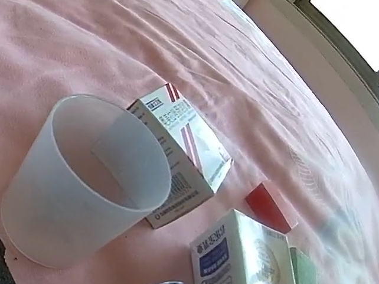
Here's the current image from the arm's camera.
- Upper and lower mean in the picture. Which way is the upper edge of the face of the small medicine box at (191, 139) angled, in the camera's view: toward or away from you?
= away from me
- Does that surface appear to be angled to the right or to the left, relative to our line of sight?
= to the right
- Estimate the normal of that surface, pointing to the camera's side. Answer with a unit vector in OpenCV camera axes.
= [0.70, -0.54, -0.46]
